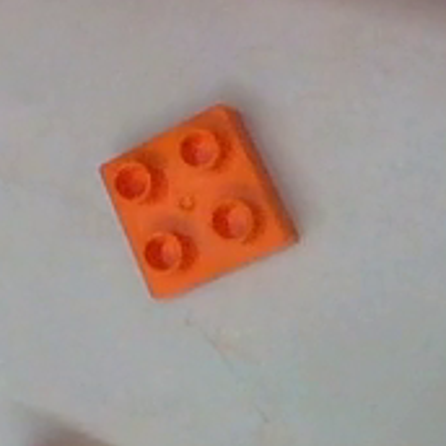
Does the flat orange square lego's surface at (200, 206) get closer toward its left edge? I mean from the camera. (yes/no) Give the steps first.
Normal (right, down, forward): x=-0.30, y=-0.02, z=-0.95
Result: no
